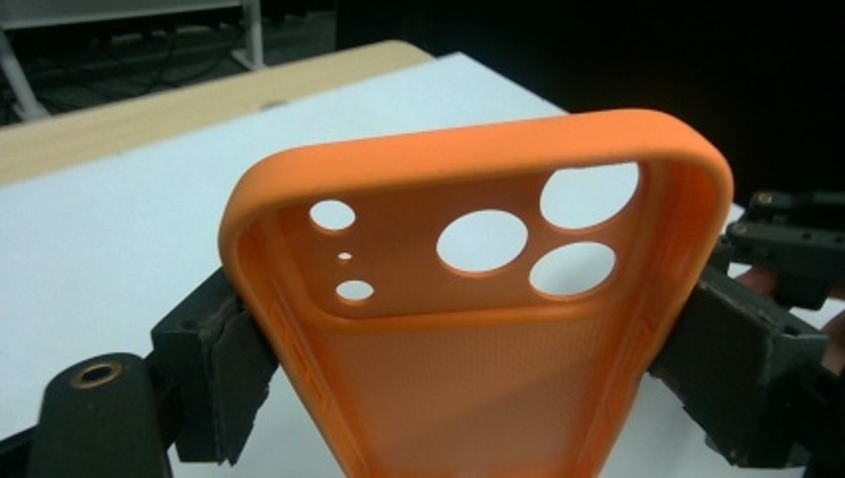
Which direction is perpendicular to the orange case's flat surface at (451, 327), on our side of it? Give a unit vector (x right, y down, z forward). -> [0.01, 0.58, -0.82]
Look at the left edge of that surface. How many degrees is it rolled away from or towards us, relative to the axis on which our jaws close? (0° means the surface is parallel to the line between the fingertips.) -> 1° towards.
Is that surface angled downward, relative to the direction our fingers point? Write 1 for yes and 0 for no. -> 1
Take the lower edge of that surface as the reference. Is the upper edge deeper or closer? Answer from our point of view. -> Closer.
